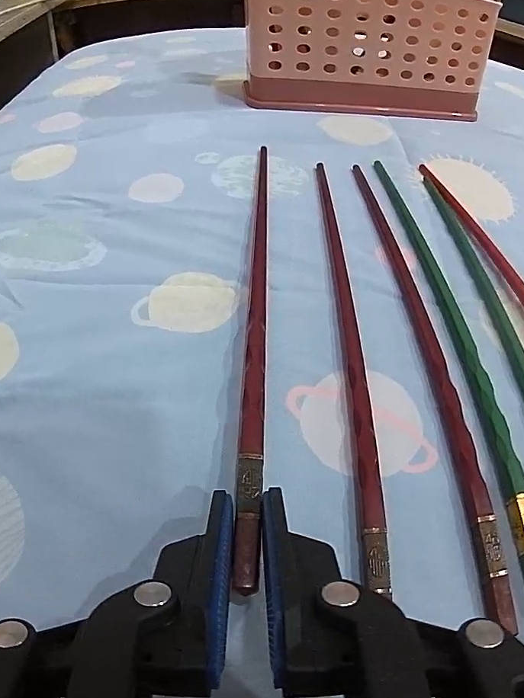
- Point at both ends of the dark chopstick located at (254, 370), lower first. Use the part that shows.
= (244, 594) and (263, 146)
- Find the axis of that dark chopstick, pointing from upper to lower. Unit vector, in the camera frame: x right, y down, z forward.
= (-0.02, 0.77, -0.64)
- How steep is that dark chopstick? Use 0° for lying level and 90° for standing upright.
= 2°
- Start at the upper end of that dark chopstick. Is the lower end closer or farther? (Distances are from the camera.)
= closer
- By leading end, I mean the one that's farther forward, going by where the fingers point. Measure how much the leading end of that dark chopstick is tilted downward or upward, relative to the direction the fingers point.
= 39° up
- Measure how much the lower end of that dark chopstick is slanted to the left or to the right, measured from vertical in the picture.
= 2° left
